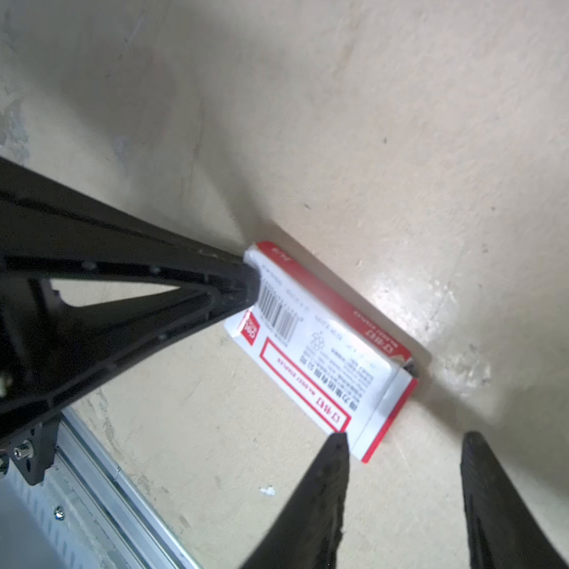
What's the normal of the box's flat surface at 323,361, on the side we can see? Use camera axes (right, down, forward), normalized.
(-0.69, 0.14, -0.71)

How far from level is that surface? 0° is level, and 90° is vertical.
3°.

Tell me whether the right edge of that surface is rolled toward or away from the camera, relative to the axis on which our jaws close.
Toward.

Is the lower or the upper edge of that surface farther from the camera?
Lower.

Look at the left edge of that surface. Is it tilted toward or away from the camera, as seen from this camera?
Away.

